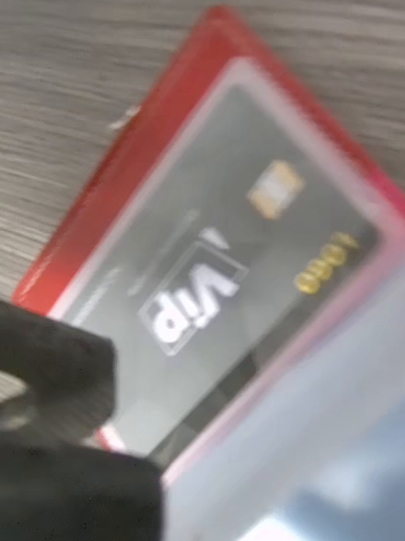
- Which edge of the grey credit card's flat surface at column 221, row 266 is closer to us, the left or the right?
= The right edge
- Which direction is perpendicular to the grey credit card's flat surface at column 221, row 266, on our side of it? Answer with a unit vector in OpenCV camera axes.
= (-0.53, -0.04, -0.85)
